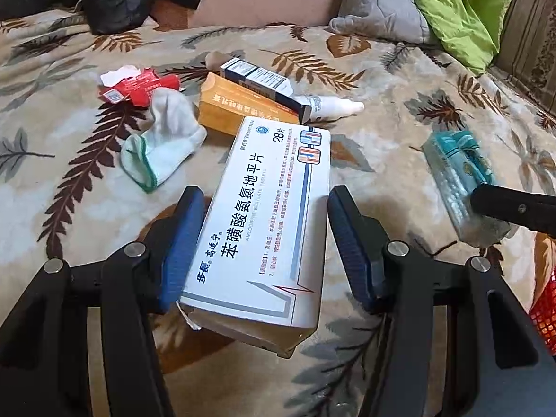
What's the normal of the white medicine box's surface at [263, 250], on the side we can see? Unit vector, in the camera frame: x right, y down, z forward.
x=0.07, y=-0.61, z=-0.79
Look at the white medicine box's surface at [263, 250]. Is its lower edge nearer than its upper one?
Yep.
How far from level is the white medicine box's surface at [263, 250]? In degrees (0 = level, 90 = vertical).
3°.
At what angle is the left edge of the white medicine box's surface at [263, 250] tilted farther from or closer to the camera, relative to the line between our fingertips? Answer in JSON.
{"direction": "closer", "degrees": 2}
